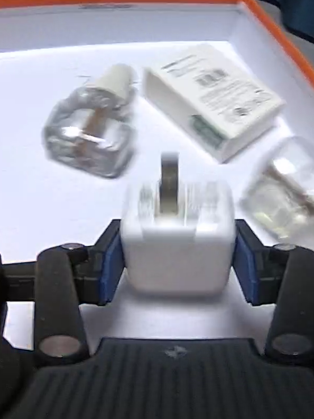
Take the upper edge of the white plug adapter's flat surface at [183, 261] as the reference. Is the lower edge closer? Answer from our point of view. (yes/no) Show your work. Normal (right, down, forward): x=-0.06, y=0.73, z=-0.69
Result: no
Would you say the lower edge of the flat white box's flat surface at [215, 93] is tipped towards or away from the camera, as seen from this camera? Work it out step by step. Normal (right, down, forward): x=0.14, y=-0.51, z=-0.85
Result: towards the camera
